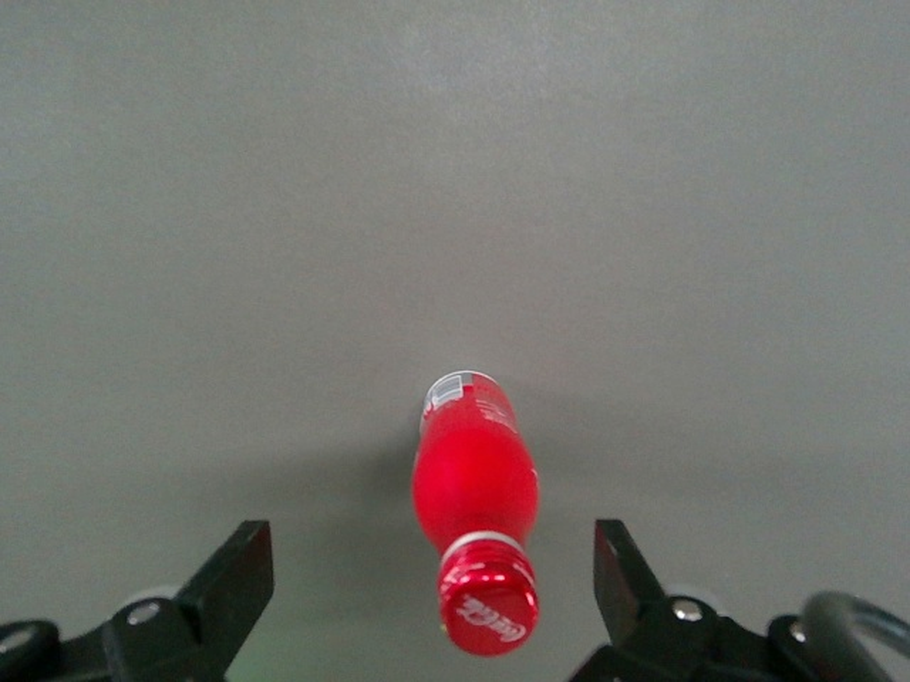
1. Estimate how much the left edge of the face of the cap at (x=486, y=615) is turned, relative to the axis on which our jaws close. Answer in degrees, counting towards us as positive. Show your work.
Normal (right, down, forward): x=0.04, y=0.24, z=-0.97
Line between the fingertips: x=1.00, y=-0.02, z=-0.02
Result: 3
